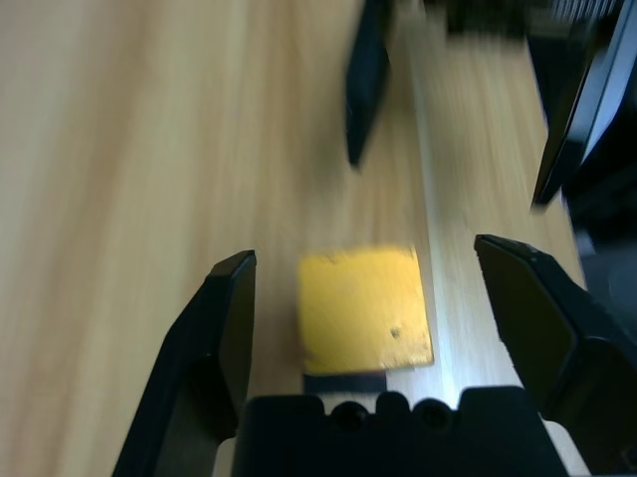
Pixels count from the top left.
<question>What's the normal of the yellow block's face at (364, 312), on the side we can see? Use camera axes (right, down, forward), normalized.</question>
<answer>x=-0.06, y=-0.33, z=-0.94</answer>
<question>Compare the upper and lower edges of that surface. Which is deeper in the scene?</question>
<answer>upper</answer>
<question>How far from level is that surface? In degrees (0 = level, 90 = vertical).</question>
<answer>1 degree</answer>
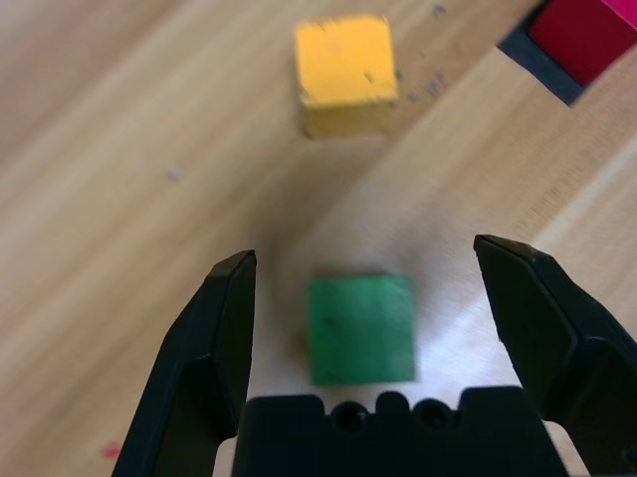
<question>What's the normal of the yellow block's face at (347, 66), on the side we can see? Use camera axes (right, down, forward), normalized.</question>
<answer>x=-0.03, y=-0.12, z=-0.99</answer>
